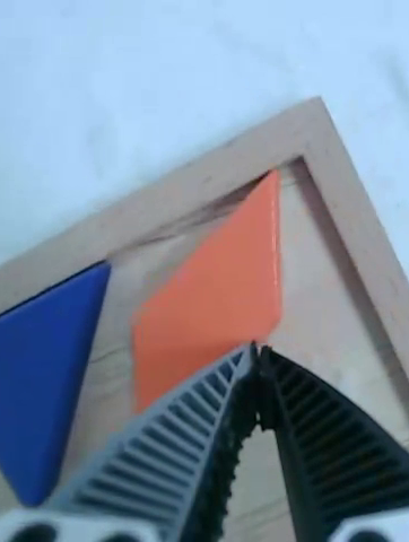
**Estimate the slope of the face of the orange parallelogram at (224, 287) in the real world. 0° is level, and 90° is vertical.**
3°.

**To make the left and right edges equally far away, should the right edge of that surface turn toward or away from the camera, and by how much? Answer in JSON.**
{"turn": "away", "degrees": 7}

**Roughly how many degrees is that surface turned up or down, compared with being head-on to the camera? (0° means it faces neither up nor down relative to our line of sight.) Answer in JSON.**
{"direction": "down", "degrees": 19}

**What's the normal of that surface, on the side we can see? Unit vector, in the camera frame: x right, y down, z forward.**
[-0.14, 0.29, -0.94]

